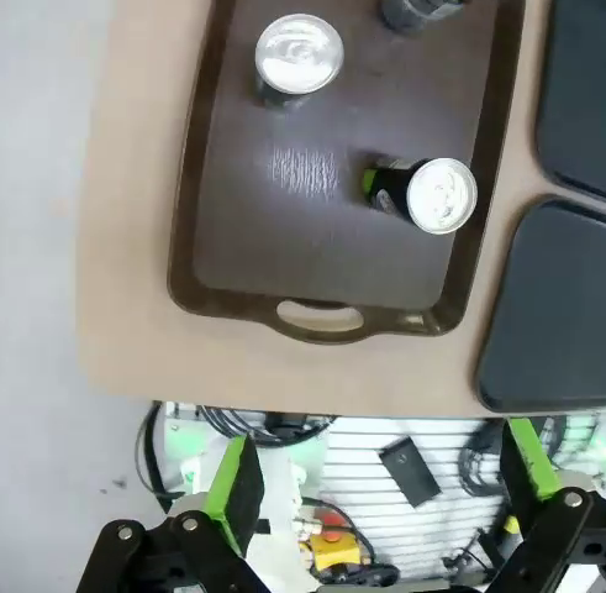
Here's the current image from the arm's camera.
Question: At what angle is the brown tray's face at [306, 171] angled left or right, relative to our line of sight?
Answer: Right by 9°

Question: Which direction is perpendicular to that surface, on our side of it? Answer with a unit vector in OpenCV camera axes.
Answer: (0.15, 0.30, -0.94)

